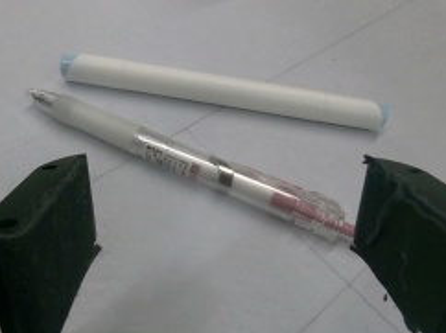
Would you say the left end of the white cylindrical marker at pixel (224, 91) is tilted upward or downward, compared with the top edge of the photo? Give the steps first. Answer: Ends: left (61, 65); right (387, 118)
Result: up
